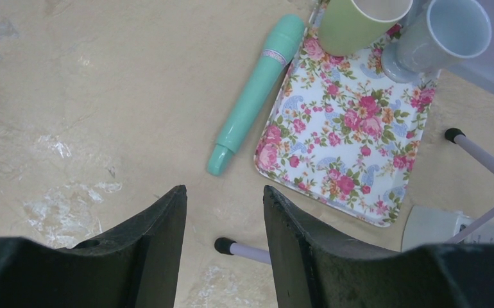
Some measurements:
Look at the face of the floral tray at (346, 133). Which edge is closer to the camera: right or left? The left edge
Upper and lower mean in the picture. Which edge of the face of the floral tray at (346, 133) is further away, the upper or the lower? The upper edge
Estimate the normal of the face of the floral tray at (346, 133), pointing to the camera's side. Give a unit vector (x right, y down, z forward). x=0.19, y=-0.15, z=-0.97
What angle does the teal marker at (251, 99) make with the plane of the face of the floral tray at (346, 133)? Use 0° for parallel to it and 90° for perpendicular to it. 4 degrees
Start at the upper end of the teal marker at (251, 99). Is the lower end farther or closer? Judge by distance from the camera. Closer
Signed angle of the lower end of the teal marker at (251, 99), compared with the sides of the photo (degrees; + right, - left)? -28
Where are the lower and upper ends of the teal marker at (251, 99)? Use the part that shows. (212, 174) and (296, 15)
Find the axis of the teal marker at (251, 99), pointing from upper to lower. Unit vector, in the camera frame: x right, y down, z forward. x=-0.45, y=0.88, z=-0.15
